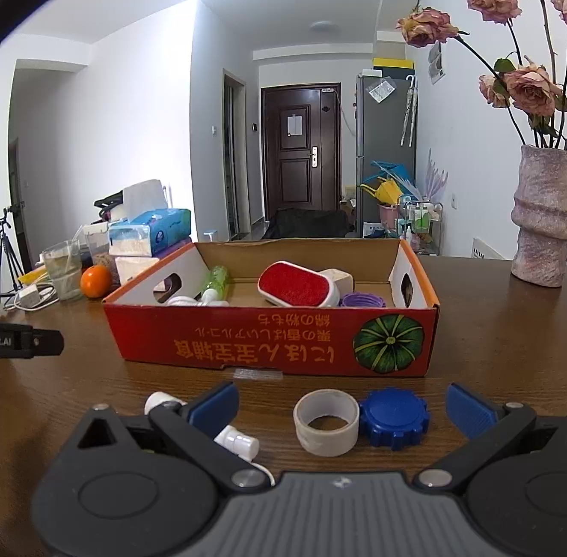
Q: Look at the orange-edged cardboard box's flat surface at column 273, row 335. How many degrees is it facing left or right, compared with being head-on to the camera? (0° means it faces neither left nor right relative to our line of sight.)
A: Left by 15 degrees.
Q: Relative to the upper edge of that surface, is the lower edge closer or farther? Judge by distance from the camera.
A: Farther.
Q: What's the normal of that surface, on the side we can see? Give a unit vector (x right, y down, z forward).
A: (-0.20, 0.41, -0.89)
